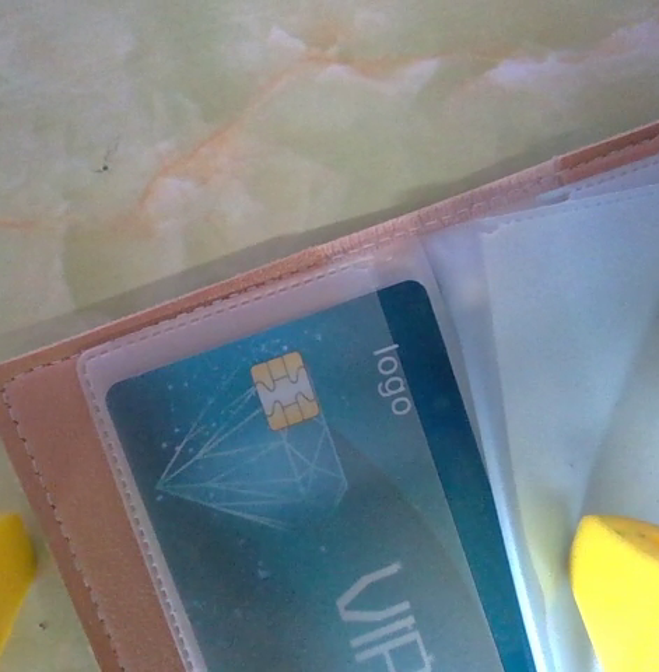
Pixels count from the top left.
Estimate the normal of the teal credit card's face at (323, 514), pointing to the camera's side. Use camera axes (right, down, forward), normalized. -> [0.09, 0.03, -1.00]
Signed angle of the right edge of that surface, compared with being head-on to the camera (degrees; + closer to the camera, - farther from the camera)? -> -5
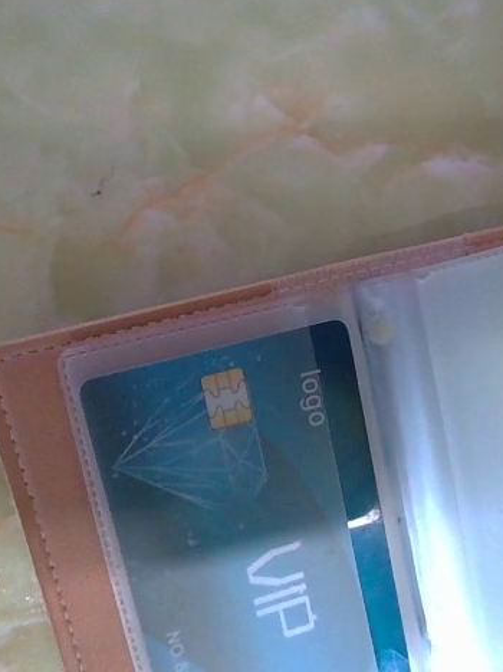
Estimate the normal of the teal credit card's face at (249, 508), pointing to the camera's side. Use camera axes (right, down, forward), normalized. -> [0.20, 0.12, -0.97]
